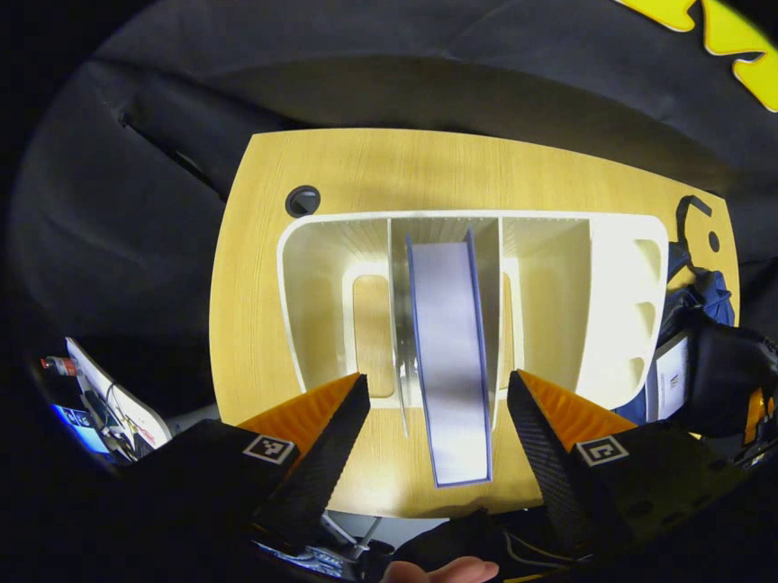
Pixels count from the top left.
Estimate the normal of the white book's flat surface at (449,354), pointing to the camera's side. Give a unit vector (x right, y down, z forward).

[-0.10, -0.04, -0.99]

